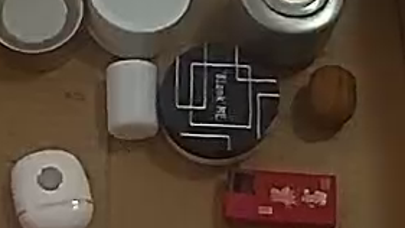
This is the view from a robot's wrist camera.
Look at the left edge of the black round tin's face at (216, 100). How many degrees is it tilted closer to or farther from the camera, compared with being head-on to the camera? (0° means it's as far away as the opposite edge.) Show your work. Normal (right, down, forward): (0.08, -0.39, -0.92)
Result: 6° closer
